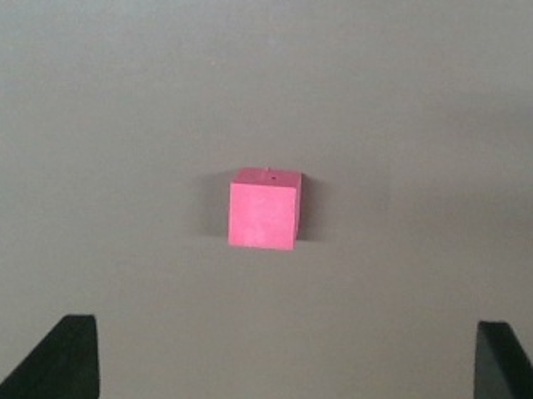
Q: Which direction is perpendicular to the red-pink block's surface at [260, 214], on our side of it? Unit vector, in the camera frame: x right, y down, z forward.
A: [-0.20, 0.26, -0.94]
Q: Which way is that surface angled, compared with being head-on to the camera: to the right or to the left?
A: To the left
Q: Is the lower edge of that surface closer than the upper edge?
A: No
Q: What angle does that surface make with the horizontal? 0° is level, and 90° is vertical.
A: 4 degrees
